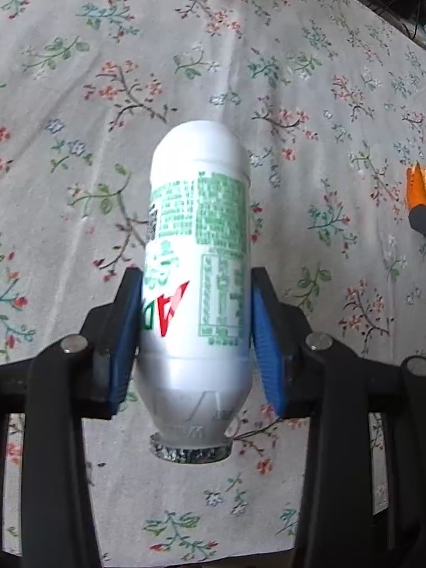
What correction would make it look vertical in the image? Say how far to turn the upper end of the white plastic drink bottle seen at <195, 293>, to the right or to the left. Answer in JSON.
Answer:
{"turn": "left", "degrees": 1}
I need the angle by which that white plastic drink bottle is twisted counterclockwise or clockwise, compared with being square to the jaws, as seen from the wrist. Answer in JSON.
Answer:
{"direction": "CW", "degrees": 2}
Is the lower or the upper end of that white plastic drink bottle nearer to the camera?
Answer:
lower
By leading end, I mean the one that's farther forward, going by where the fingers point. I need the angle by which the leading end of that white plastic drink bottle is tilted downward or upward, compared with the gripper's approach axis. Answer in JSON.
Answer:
{"direction": "up", "degrees": 48}
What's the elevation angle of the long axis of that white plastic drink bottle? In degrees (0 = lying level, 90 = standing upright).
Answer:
2°
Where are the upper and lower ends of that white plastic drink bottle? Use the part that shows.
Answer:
<199, 120> and <191, 463>
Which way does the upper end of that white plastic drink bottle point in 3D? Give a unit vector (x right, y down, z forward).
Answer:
(0.01, -0.98, 0.19)
